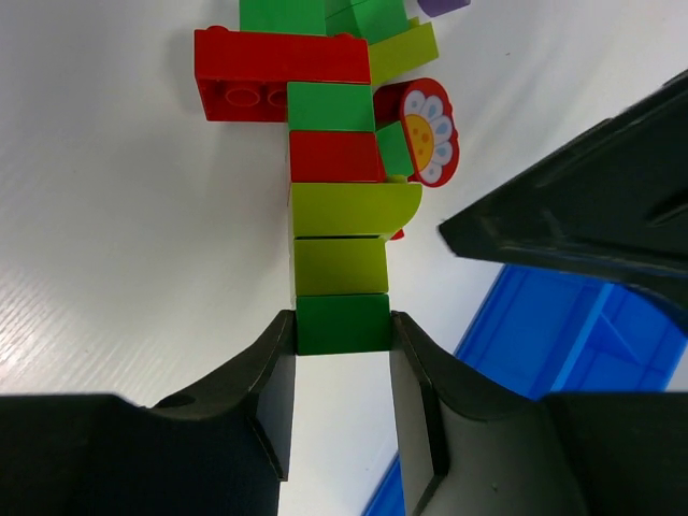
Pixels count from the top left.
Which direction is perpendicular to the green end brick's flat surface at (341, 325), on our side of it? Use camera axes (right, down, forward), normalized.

[0.18, -0.12, -0.98]

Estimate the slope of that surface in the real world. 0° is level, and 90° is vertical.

29 deg

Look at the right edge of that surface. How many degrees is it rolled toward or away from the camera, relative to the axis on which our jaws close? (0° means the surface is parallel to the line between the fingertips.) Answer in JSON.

{"direction": "away", "degrees": 11}

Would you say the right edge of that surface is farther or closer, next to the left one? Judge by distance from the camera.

farther

